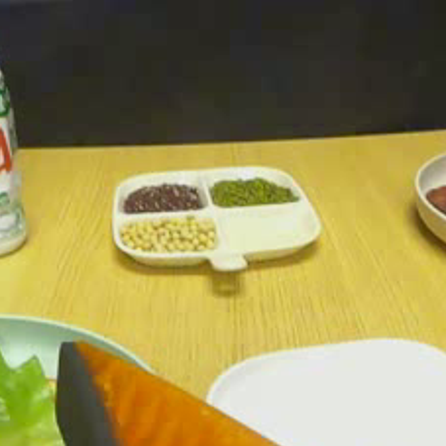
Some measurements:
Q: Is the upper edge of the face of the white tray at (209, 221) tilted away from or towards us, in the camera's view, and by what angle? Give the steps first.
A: Normal (right, down, forward): [0.00, -0.89, -0.46]
Result: away from us by 63 deg
